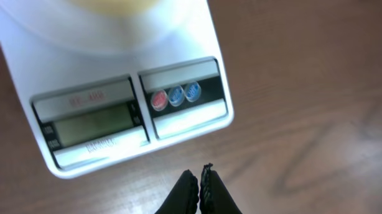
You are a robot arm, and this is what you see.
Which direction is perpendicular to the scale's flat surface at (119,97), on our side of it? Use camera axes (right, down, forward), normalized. [0.29, 0.07, -0.96]
